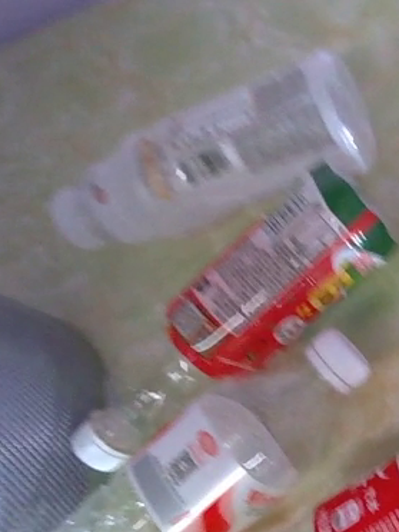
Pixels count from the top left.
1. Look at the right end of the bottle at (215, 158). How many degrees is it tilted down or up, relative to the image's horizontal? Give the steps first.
Ends: right (358, 91); left (60, 232)
Result: up by 25 deg
